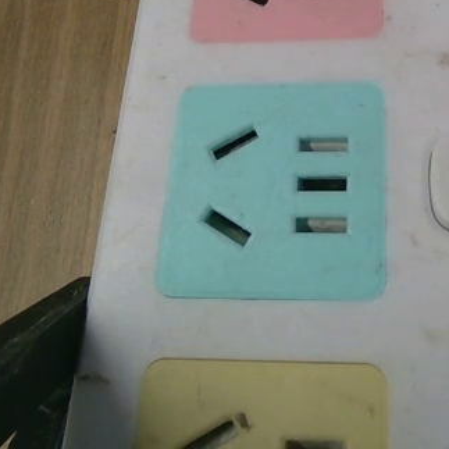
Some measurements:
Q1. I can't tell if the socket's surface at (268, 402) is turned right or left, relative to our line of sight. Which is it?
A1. left

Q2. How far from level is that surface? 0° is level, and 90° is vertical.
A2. 4°

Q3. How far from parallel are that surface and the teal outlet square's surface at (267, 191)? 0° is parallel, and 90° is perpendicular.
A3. 3°

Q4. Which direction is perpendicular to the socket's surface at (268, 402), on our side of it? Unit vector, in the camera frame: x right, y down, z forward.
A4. x=-0.28, y=-0.12, z=-0.95

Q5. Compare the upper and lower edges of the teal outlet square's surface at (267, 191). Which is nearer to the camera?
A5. lower

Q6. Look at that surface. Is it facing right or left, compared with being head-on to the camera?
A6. left

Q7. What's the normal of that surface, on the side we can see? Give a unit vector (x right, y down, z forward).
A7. x=-0.27, y=-0.18, z=-0.95

